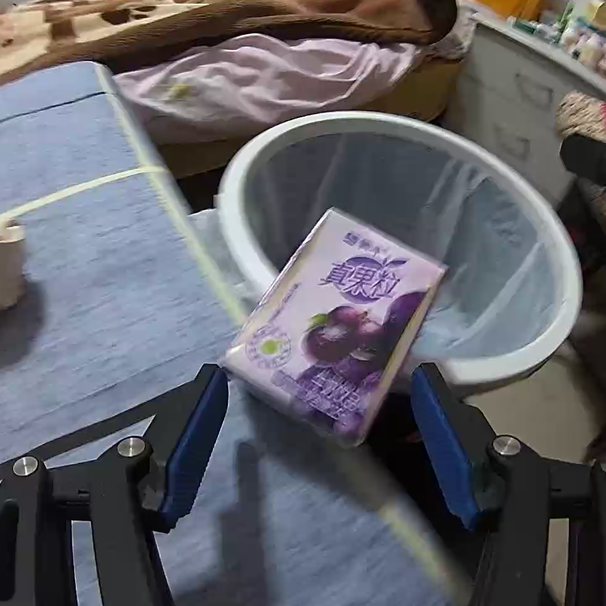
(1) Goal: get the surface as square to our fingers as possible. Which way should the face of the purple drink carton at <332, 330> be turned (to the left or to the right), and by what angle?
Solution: Turn it 5 degrees left
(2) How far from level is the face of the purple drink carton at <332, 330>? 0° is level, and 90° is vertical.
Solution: 13 degrees
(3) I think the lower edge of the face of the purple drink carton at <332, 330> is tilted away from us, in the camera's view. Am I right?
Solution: No
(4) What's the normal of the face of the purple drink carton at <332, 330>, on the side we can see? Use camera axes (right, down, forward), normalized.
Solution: (0.04, -0.40, -0.92)
